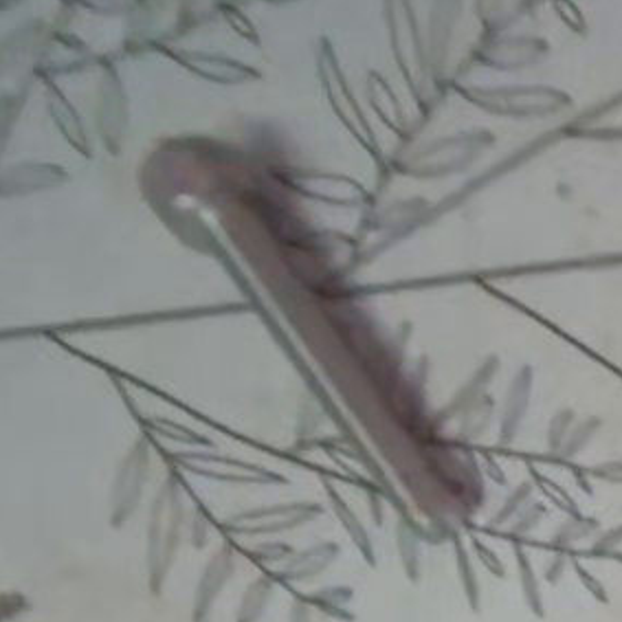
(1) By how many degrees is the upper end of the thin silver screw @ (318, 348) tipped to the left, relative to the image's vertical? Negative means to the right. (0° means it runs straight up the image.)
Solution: 36
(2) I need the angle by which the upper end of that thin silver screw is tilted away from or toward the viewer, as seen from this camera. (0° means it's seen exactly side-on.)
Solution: away by 29°
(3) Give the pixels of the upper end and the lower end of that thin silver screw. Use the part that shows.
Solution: (167, 141) and (449, 528)
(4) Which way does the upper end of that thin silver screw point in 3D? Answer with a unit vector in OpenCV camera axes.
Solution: x=-0.45, y=-0.75, z=0.49
